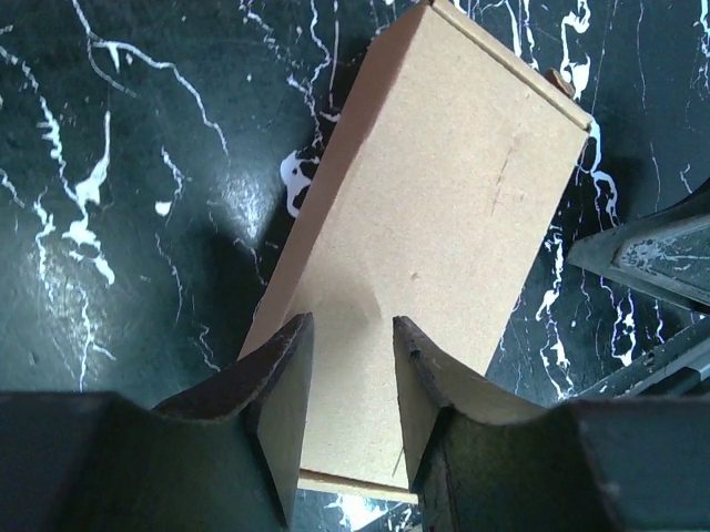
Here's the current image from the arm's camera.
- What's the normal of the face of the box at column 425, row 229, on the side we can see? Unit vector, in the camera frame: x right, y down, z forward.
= x=0.35, y=0.14, z=-0.93
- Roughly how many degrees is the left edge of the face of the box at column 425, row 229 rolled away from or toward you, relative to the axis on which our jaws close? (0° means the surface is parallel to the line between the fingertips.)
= Toward by 21°
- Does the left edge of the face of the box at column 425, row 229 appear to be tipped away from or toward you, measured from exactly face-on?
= Toward
